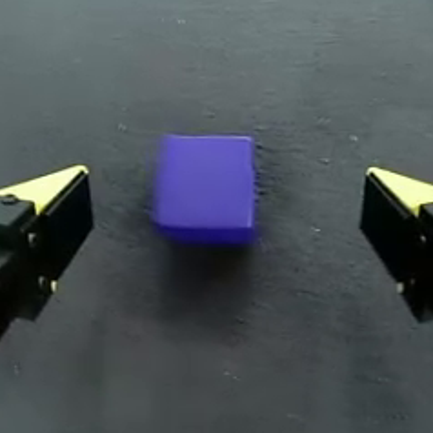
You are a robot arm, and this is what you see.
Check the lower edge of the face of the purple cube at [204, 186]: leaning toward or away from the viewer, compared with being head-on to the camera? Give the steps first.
Normal (right, down, forward): [-0.11, -0.17, -0.98]
Result: toward the viewer
